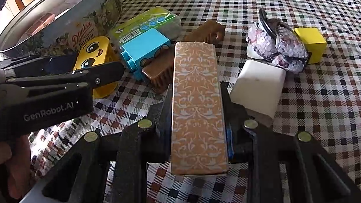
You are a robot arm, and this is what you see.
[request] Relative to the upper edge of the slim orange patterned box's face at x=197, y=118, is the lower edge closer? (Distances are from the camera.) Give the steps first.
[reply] Normal (right, down, forward): x=-0.03, y=-0.43, z=-0.90
Result: Yep
